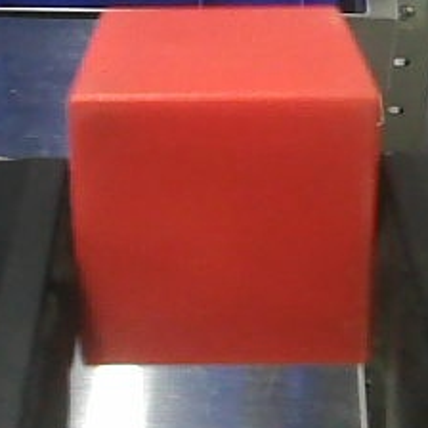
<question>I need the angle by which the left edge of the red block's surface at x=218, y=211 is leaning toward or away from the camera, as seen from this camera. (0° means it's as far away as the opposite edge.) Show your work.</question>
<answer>Normal (right, down, forward): [0.05, 0.64, -0.76]
Result: toward the camera by 4 degrees</answer>
